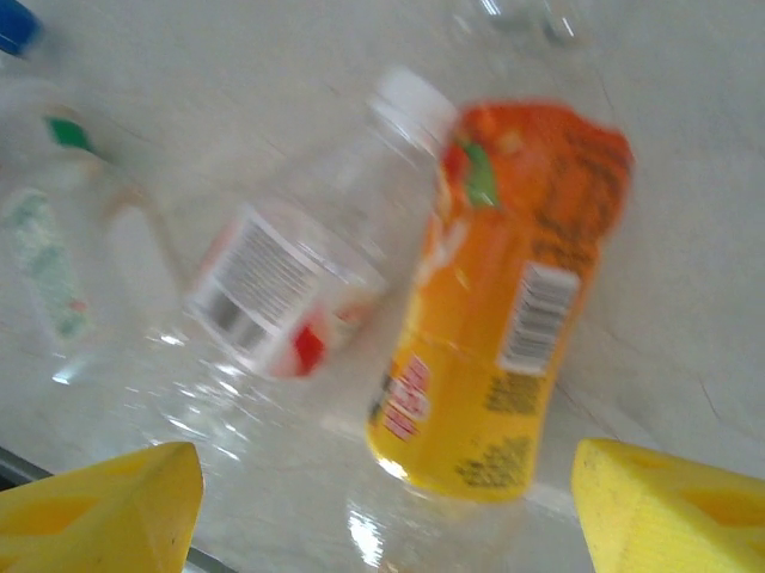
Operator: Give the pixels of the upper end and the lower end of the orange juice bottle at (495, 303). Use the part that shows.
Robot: (553, 104) and (438, 495)
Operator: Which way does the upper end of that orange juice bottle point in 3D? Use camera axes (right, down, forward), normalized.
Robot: [0.25, -0.96, -0.13]
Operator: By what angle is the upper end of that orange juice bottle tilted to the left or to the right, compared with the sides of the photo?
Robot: To the right by 16°.
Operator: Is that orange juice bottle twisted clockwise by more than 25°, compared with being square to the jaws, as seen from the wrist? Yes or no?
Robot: No.
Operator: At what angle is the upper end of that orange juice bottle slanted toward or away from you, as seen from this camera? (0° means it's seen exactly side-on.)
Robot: Toward me by 7°.
